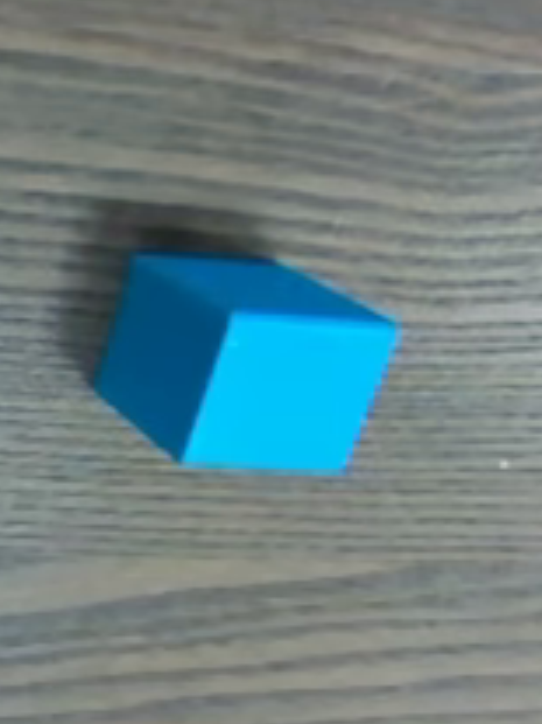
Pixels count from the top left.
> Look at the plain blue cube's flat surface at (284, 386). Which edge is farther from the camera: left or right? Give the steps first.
Normal (right, down, forward): (0.53, 0.41, -0.74)
Result: right
